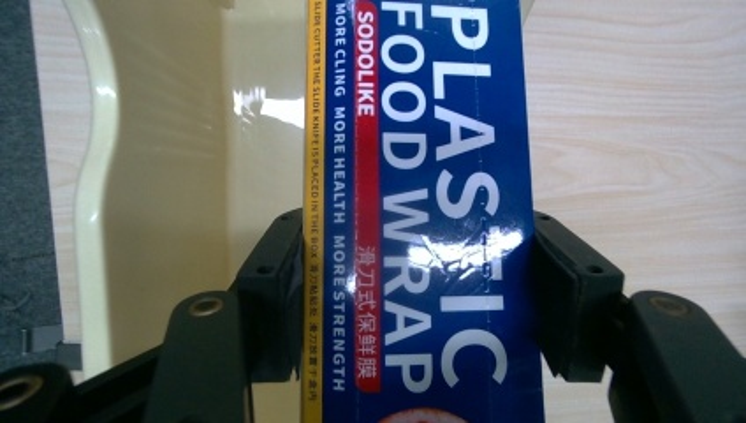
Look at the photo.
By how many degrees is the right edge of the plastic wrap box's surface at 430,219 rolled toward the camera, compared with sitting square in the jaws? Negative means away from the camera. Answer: -4
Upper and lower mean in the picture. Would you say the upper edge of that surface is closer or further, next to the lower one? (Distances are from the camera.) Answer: further
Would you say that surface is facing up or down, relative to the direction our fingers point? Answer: up
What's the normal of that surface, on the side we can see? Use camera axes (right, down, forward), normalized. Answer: x=0.07, y=-0.16, z=-0.98
